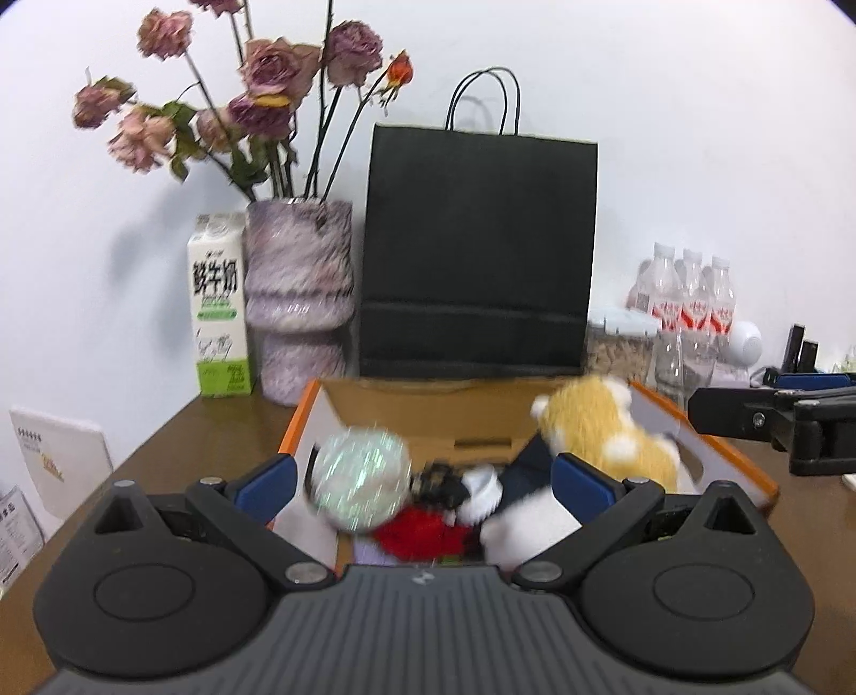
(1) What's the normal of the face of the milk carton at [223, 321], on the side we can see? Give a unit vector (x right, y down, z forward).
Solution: (0.27, 0.27, -0.93)
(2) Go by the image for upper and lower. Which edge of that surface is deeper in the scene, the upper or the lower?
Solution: lower
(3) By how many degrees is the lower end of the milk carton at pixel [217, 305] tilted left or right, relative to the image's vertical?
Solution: 4 degrees right
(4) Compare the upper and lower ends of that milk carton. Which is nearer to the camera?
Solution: upper
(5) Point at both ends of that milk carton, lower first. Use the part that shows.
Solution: [227, 396] and [215, 213]
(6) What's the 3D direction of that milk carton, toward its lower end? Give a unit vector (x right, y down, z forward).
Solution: (-0.03, 0.96, 0.26)
